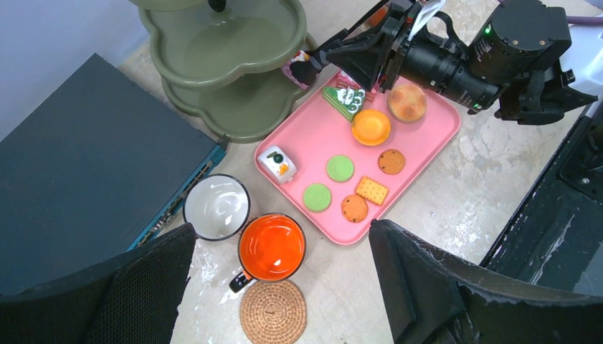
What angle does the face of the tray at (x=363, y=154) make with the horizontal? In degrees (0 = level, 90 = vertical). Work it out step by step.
Normal (right, down, forward): [-0.03, -0.27, -0.96]
Up: [-0.03, -0.27, -0.96]
Result: 0°
